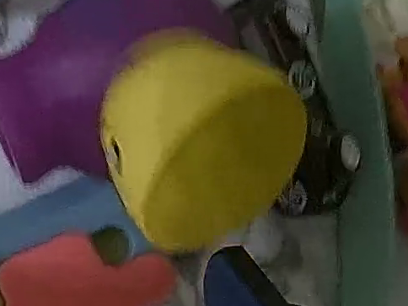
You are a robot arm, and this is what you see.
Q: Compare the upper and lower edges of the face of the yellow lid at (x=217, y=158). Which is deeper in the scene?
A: the lower edge
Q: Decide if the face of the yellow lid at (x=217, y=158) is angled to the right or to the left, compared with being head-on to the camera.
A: to the right
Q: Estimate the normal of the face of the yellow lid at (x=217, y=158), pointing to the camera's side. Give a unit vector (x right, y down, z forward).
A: (0.51, 0.51, -0.69)
